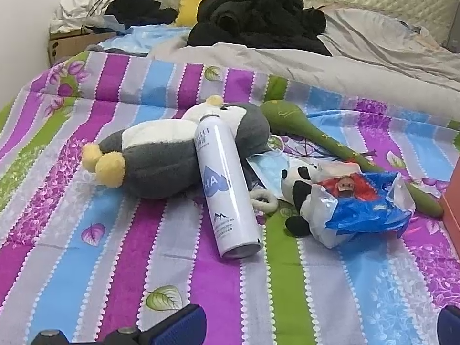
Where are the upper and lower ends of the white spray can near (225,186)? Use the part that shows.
(209,114) and (243,257)
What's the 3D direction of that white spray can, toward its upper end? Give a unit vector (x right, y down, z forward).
x=-0.21, y=-0.83, z=0.51
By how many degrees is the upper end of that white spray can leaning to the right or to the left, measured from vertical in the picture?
Left by 14°.
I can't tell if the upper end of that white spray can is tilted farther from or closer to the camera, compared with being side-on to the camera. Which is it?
Farther.
